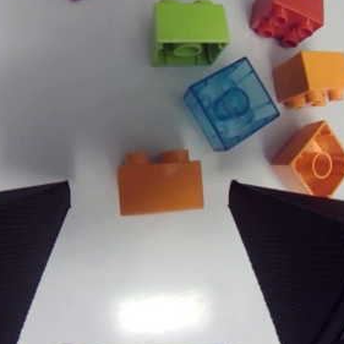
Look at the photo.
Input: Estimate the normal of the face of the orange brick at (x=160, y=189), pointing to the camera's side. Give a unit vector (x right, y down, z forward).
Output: [0.10, 0.05, -0.99]
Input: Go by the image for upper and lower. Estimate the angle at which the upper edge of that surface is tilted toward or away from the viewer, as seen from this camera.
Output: 6° toward the viewer
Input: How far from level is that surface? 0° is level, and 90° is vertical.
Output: 2°
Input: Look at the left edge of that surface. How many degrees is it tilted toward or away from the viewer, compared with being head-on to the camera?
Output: 4° toward the viewer
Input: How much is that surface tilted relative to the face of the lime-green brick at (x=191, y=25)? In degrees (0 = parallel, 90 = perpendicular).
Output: 2°
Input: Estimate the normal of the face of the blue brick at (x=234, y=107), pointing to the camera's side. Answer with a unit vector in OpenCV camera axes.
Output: [0.07, 0.05, -1.00]
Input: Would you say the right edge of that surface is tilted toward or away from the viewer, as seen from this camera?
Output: away from the viewer
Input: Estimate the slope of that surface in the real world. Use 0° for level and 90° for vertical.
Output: 4°
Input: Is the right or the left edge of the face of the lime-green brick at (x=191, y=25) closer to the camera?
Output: the left edge
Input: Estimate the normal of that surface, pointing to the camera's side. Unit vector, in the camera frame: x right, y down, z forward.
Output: [0.13, 0.06, -0.99]
